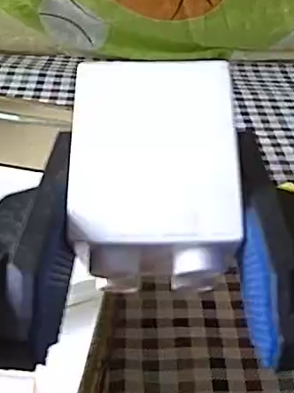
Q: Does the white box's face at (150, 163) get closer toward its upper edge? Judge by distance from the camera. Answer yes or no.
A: No.
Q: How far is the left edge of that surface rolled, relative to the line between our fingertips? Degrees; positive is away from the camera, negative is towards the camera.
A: 1
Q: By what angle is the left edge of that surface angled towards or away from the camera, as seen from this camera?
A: 0°.
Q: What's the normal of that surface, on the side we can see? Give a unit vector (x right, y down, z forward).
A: (-0.01, -0.30, -0.95)
